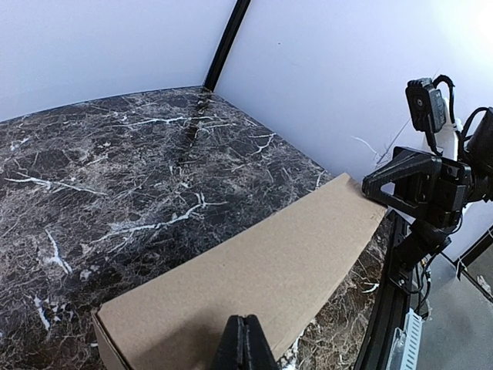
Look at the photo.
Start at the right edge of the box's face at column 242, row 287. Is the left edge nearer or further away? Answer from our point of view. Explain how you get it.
Normal (right, down, forward): (0.33, -0.77, -0.55)
Result: nearer
